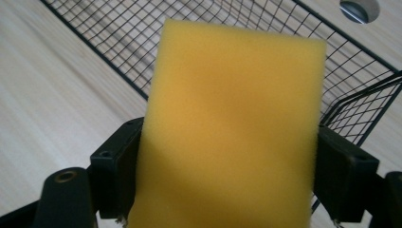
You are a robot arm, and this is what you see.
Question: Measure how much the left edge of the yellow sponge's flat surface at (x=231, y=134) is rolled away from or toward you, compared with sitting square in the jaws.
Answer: 2° away from me

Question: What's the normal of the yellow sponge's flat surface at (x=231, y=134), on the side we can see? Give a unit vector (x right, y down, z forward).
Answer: [-0.03, -0.07, -1.00]

